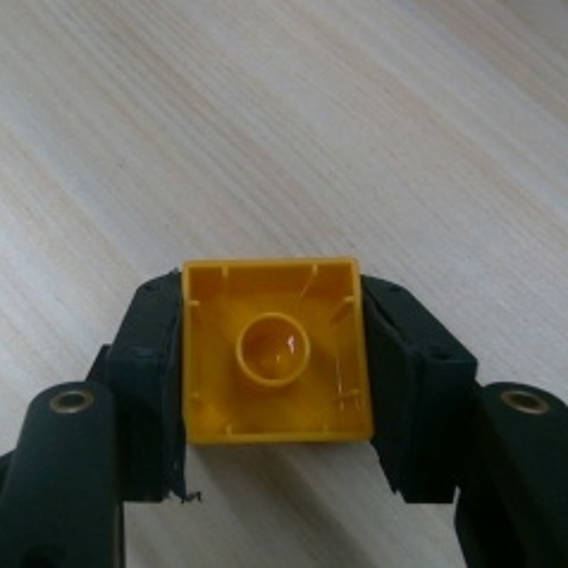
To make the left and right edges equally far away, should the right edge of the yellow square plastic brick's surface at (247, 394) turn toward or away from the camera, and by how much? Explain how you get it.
Normal (right, down, forward): (0.12, -0.35, -0.93)
Result: Turn it toward the camera by 3 degrees
